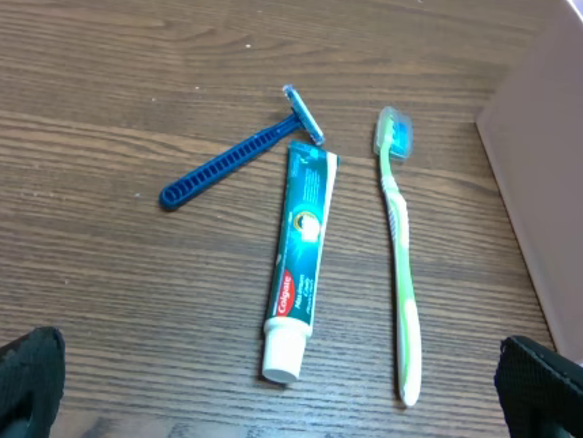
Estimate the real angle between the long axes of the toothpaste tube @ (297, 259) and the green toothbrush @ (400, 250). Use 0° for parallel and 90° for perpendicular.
5°
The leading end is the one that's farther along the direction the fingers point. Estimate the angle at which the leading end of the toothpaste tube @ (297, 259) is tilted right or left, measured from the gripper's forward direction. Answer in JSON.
{"direction": "right", "degrees": 8}
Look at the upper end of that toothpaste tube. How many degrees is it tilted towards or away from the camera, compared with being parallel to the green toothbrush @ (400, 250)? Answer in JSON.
{"direction": "away", "degrees": 3}
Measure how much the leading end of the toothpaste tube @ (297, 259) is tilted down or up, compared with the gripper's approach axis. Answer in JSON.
{"direction": "up", "degrees": 22}
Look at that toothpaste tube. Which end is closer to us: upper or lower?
the lower end
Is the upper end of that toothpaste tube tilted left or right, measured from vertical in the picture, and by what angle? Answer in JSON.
{"direction": "right", "degrees": 8}
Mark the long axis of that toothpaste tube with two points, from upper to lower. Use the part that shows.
(313, 144) and (280, 382)
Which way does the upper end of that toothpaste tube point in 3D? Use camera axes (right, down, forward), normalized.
[0.12, -0.78, 0.62]
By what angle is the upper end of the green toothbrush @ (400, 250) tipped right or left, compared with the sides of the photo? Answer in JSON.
{"direction": "left", "degrees": 6}
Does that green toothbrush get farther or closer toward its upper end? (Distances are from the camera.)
farther
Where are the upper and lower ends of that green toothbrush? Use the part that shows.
(385, 106) and (415, 406)
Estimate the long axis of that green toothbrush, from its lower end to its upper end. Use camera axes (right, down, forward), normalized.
[0.06, -0.81, 0.58]
